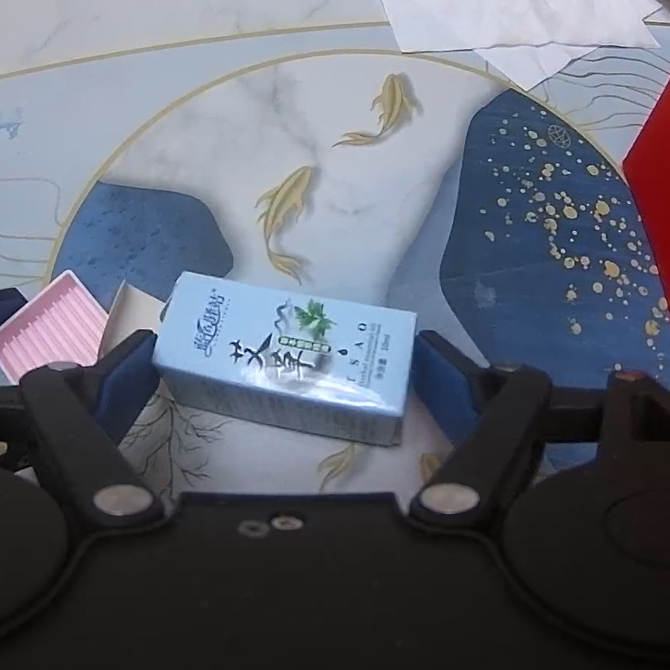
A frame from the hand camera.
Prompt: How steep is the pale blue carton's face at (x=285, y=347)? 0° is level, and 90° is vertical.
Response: 3°

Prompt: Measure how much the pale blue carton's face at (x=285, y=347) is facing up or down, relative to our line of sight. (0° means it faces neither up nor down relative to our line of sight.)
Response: up by 22°

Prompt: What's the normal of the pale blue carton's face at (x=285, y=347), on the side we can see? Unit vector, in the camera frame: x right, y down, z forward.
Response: x=0.00, y=-0.40, z=-0.92

